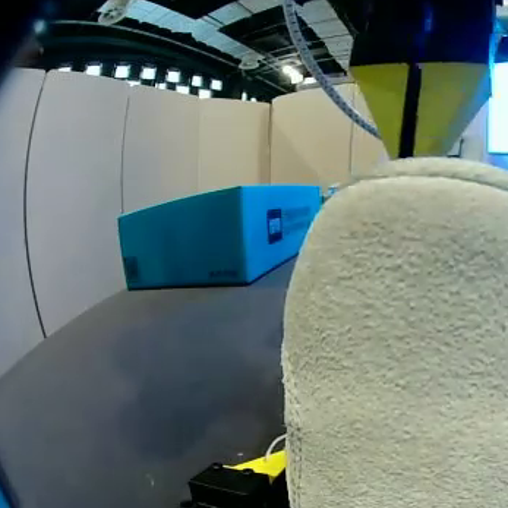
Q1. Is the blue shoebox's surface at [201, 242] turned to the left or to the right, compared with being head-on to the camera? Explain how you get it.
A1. Normal (right, down, forward): (-0.46, 0.24, -0.85)
Result: Left.

